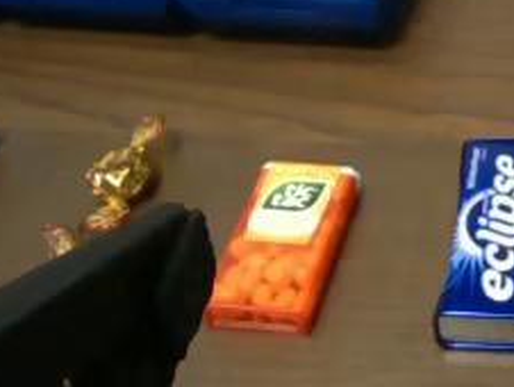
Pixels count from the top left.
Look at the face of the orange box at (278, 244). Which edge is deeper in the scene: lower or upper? The upper edge
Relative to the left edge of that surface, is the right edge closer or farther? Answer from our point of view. Closer
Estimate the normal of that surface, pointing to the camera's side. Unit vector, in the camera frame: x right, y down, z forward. (-0.24, -0.58, -0.77)
